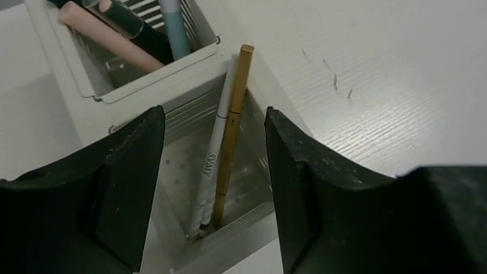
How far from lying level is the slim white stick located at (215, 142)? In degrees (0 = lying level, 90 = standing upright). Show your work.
Ends: upper (236, 54); lower (192, 239)
Axis, lower to upper (right, down, forward): [0.22, -0.75, -0.62]
Up: [0.06, -0.17, -0.98]
Result: 49°

